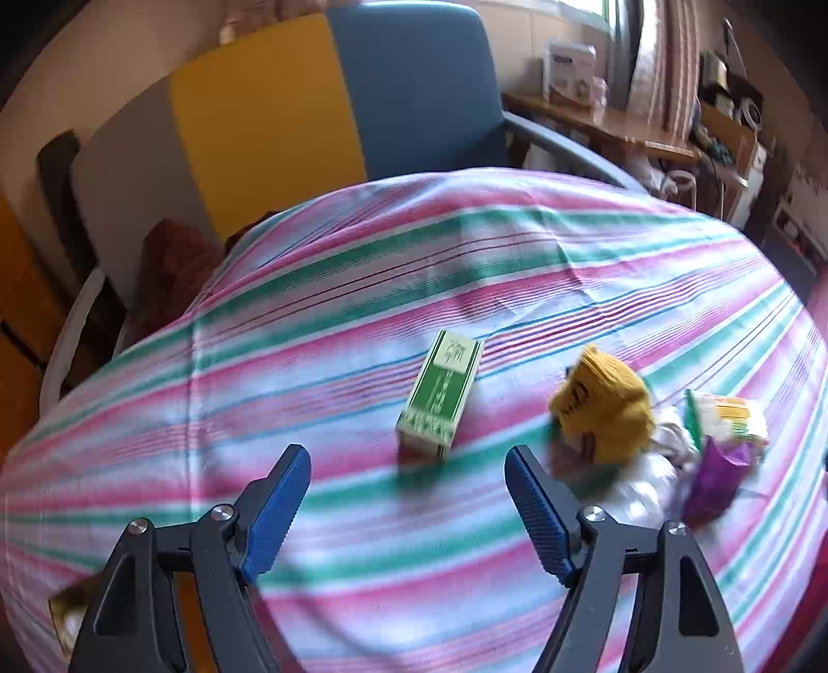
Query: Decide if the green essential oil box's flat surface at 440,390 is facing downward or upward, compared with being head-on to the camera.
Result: up
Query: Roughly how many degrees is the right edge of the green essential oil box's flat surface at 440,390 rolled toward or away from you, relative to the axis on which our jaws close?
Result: toward by 2°
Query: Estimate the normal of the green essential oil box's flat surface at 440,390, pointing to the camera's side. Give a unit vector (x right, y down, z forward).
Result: x=-0.01, y=-0.57, z=-0.82
